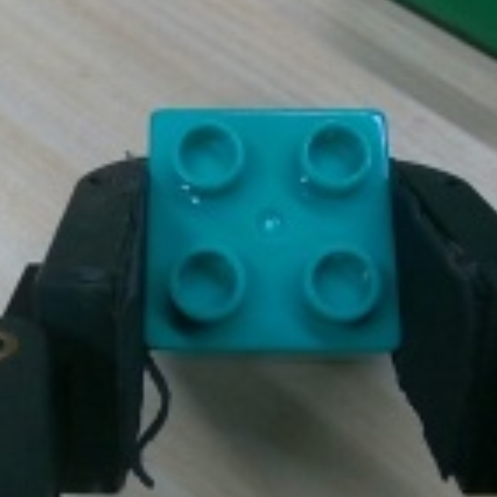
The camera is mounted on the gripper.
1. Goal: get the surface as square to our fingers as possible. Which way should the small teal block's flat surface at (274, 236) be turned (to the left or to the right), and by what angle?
Turn it 6 degrees right
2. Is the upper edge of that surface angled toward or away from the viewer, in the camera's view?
Away
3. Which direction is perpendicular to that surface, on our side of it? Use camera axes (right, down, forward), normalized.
(-0.01, -0.25, -0.97)
